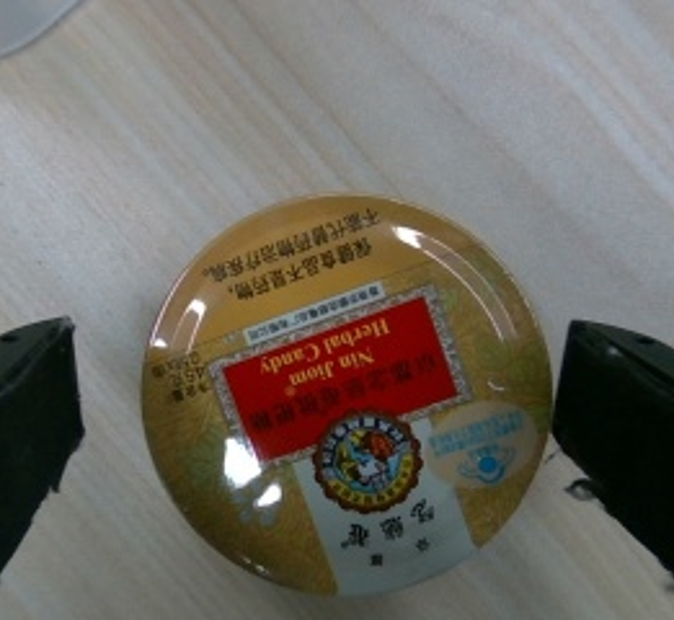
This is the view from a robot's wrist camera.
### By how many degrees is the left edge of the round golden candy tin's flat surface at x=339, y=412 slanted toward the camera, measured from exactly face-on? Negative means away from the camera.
4

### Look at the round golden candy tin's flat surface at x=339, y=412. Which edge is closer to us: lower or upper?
The upper edge

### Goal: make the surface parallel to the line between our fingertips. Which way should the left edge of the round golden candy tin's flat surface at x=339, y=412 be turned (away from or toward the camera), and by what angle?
Turn it toward the camera by 4°

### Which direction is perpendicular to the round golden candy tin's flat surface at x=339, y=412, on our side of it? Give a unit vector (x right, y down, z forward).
(0.07, 0.07, -1.00)

